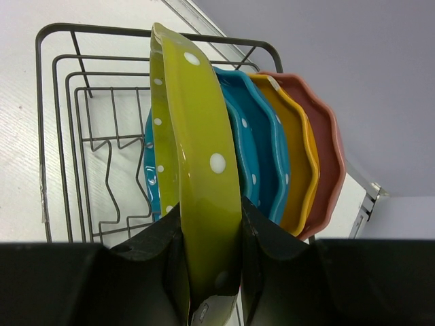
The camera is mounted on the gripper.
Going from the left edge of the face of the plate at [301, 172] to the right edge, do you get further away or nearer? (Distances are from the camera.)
Nearer.
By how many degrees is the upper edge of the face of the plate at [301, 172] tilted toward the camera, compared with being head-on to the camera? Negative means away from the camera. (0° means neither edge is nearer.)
5
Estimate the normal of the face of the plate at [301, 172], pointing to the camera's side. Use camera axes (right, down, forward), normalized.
[-0.66, 0.06, -0.75]
